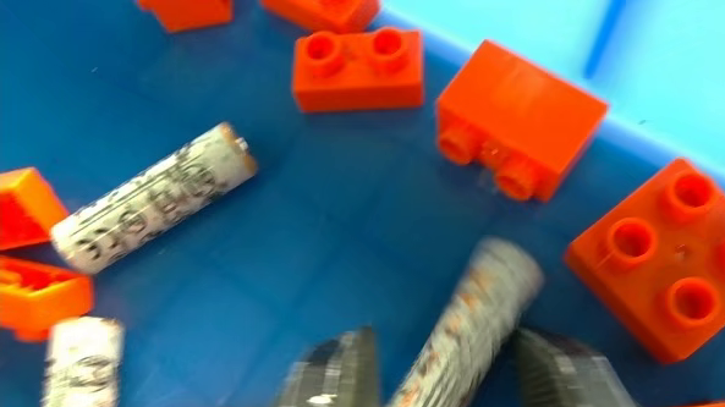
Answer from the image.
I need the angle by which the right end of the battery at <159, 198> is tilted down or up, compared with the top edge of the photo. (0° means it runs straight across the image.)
32° up
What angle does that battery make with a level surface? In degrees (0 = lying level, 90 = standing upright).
2°
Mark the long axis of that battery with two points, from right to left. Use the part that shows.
<246, 144> and <63, 258>
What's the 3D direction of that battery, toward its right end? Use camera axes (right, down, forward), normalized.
(0.86, -0.51, 0.05)
